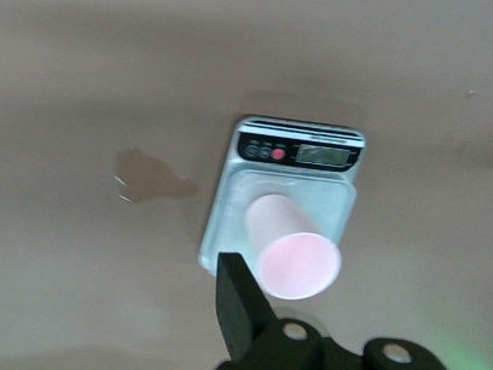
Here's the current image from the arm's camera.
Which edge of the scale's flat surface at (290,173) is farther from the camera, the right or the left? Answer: right
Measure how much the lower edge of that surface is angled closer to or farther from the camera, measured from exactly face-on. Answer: farther by 30°
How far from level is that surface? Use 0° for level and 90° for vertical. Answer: 4°
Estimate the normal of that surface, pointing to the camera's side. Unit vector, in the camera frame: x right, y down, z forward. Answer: (0.24, 0.50, -0.83)
